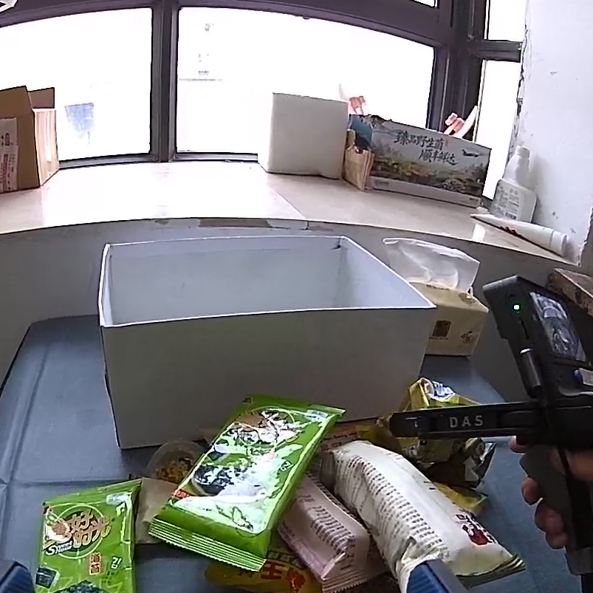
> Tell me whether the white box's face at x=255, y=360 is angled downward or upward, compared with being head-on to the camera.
Down
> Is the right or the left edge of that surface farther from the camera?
Right
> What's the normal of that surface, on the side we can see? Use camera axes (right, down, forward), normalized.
x=0.35, y=0.42, z=-0.84
